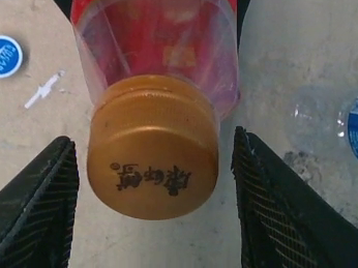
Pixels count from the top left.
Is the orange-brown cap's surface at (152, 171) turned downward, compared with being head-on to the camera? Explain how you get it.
Normal (right, down, forward): (0.06, 0.64, -0.76)
Result: yep
